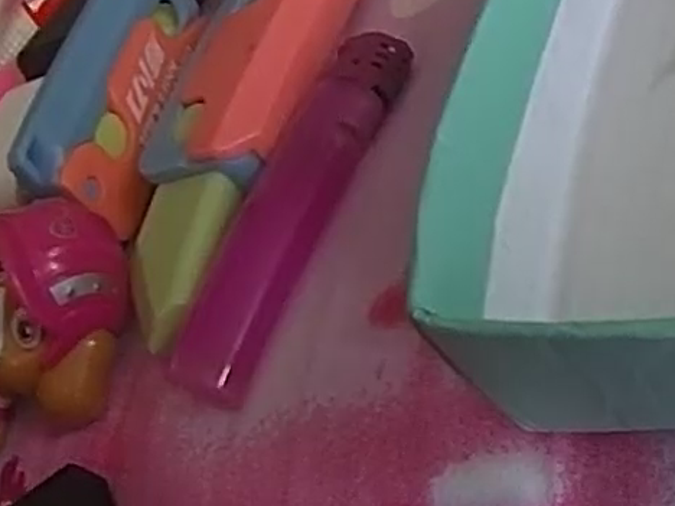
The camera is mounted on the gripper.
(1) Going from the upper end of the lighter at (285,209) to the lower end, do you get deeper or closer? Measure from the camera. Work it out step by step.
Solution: Ends: lower (194,394); upper (395,34)
Axis, upper to lower (right, down, forward): [-0.46, 0.82, -0.33]
Result: closer
